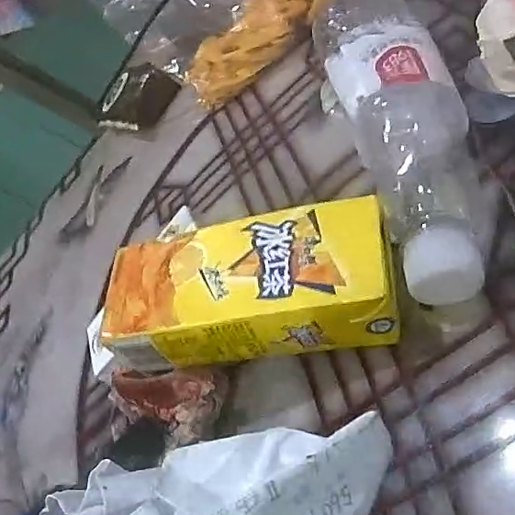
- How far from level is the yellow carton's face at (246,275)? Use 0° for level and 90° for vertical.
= 20 degrees.
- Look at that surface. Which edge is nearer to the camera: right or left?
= The right edge.
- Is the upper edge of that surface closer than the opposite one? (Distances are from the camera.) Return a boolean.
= False
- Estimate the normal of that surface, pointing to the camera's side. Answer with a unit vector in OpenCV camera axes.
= x=-0.38, y=-0.57, z=-0.73
